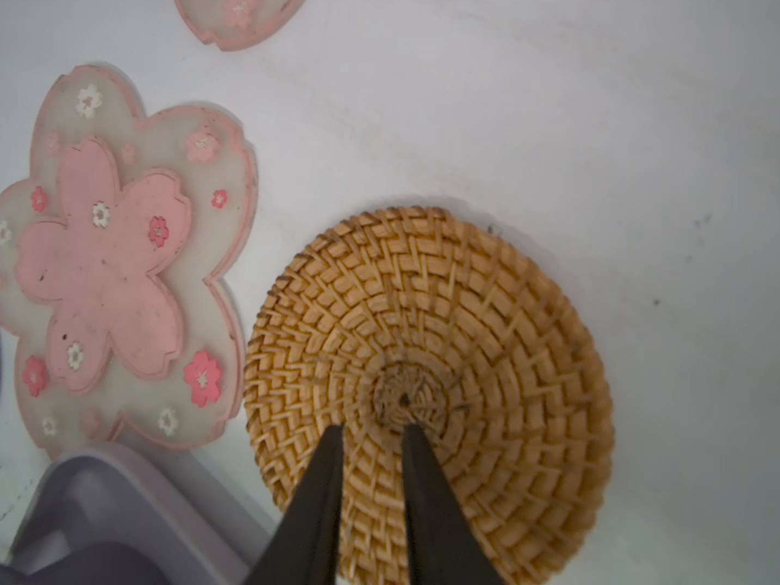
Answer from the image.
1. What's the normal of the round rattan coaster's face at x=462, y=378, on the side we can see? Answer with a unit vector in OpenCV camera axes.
x=-0.25, y=0.10, z=-0.96
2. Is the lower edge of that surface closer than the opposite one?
No
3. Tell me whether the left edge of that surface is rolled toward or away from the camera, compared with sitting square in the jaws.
Away
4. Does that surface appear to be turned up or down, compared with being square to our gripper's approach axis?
Up
